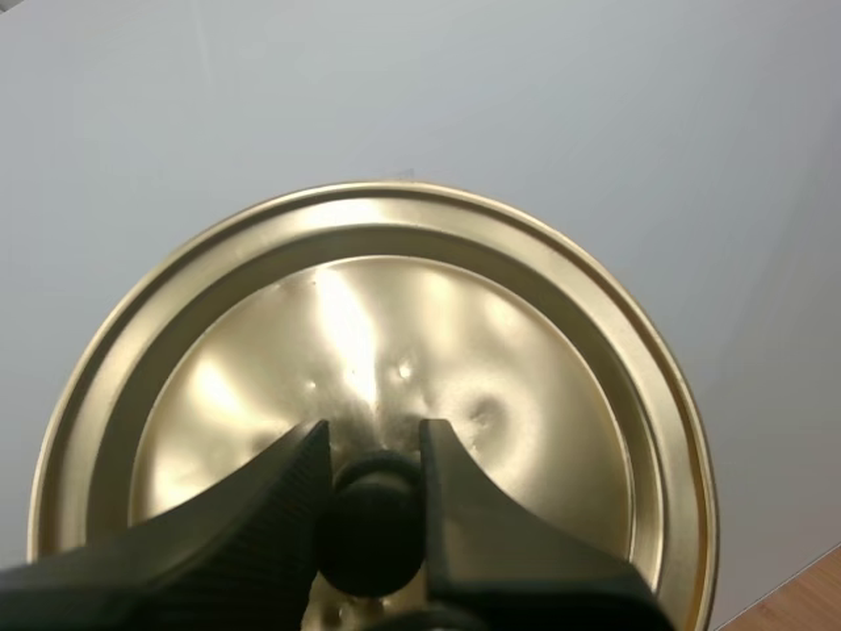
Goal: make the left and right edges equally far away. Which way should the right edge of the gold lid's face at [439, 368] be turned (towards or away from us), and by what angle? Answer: turn it towards us by 2°
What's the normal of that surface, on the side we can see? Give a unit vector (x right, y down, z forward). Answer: x=0.01, y=-0.08, z=-1.00
